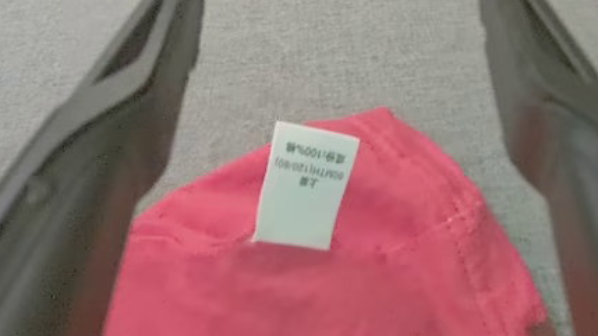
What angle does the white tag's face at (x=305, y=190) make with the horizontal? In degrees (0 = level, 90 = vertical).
48°.
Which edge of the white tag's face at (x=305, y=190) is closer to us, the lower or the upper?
The upper edge.
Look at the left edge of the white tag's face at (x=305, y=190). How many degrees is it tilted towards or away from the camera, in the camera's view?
0°.
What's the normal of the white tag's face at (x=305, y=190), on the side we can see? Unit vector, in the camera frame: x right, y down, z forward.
x=-0.01, y=0.19, z=-0.98
